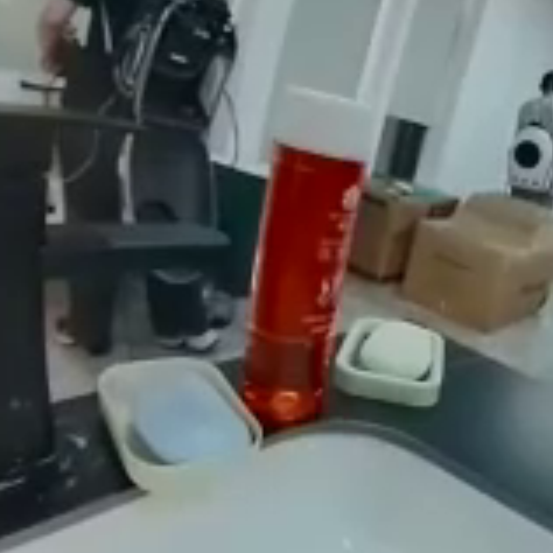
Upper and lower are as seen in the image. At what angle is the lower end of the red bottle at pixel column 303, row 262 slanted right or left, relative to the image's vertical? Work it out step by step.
Ends: lower column 280, row 429; upper column 337, row 97
Result: Left by 10°.
